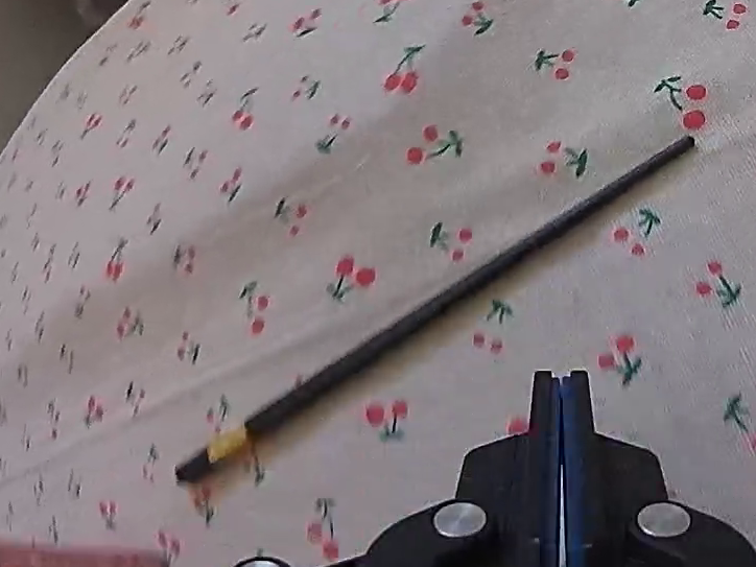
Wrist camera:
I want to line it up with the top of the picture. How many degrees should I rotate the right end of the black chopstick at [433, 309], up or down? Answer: Turn it down by 34 degrees
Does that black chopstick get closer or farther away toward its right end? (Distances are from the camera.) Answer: Closer
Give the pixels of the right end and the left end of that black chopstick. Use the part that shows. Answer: [693, 137] and [177, 480]
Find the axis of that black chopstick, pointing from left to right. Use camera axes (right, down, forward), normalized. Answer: x=0.77, y=-0.53, z=-0.35
